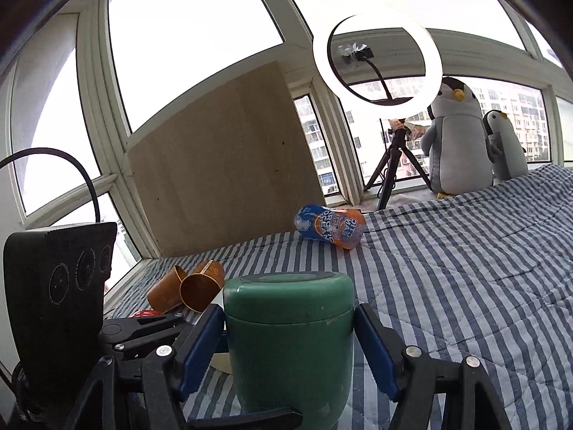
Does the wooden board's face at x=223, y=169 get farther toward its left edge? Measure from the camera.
yes

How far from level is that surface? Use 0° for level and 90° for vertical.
82 deg

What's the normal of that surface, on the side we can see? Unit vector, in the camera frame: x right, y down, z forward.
x=-0.23, y=0.26, z=-0.94

